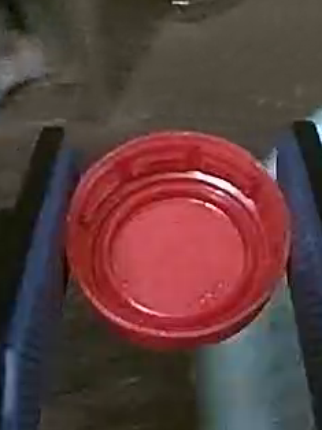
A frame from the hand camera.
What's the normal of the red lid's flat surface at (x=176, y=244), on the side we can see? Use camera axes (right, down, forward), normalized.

x=0.05, y=-0.27, z=-0.96

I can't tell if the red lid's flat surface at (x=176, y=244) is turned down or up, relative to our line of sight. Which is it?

Up

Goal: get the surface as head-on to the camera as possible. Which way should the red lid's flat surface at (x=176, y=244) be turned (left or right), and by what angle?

Turn it left by 4 degrees

